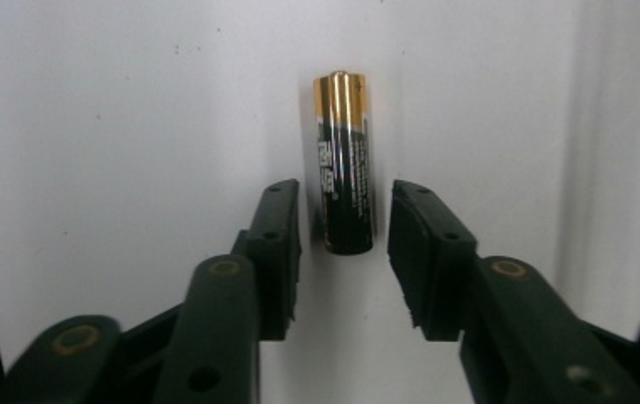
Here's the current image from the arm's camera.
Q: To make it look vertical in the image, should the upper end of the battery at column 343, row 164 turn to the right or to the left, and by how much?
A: turn it 4 deg to the right
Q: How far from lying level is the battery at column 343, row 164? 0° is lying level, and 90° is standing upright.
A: 3 deg
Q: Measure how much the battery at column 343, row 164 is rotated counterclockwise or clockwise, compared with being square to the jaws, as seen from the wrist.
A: 5 deg counterclockwise
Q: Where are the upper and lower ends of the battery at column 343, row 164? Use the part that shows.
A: column 336, row 71 and column 350, row 253
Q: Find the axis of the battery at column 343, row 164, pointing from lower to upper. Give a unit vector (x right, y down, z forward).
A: (-0.08, -0.99, -0.14)
